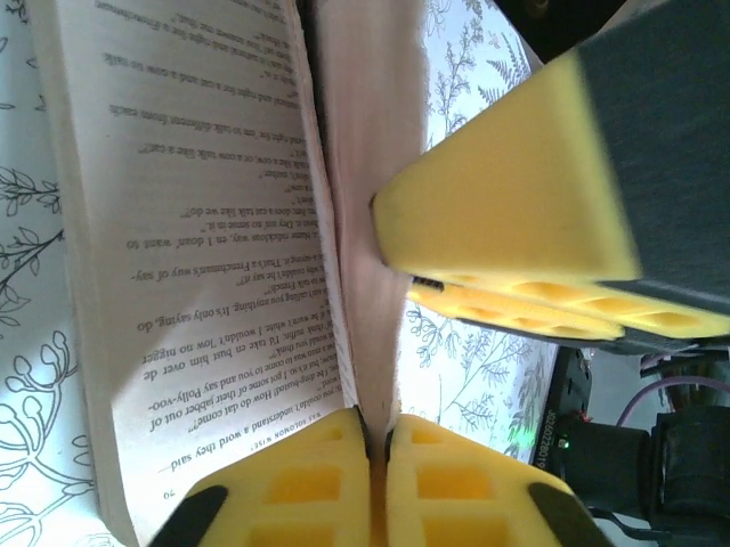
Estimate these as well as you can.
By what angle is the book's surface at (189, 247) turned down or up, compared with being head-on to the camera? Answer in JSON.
{"direction": "up", "degrees": 6}
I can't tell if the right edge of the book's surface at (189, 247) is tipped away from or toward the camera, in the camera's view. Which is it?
away
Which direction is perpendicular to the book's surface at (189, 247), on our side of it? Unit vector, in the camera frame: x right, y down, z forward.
[0.75, -0.04, -0.66]
